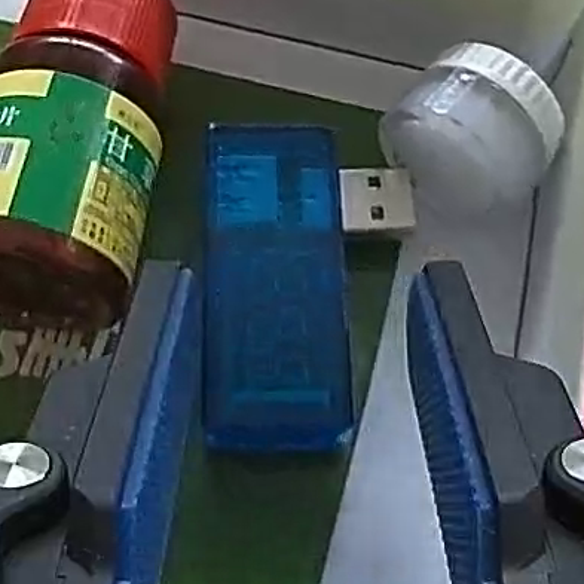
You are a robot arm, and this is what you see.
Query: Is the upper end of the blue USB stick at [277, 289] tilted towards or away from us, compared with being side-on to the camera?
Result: Away from us
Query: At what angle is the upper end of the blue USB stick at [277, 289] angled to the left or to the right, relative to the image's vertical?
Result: To the left by 2 degrees
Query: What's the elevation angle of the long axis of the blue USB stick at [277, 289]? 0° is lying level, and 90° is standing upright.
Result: 4 degrees
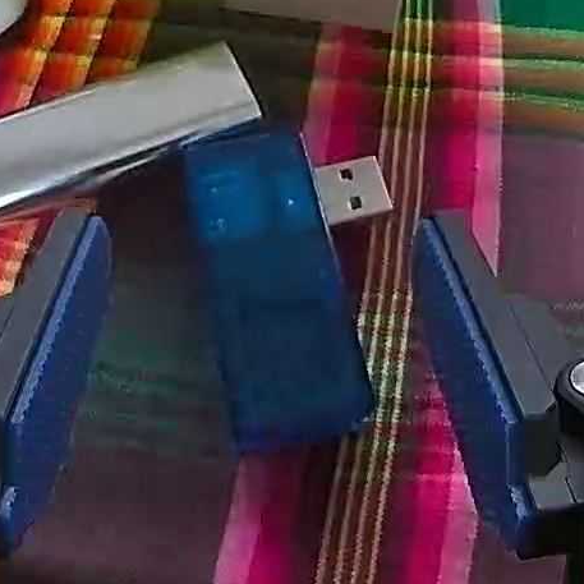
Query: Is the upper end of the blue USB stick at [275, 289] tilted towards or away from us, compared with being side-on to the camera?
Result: Away from us
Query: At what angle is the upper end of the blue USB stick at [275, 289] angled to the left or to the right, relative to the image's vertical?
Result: To the left by 13 degrees
